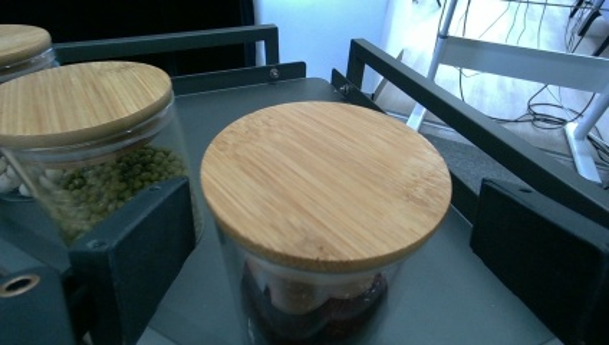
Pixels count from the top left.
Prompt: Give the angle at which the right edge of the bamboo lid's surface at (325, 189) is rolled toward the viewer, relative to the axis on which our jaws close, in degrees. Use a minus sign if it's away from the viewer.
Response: -1

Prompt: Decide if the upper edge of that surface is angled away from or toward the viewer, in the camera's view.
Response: Away.

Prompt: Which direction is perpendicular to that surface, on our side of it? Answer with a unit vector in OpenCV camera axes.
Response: x=0.03, y=-0.76, z=-0.65

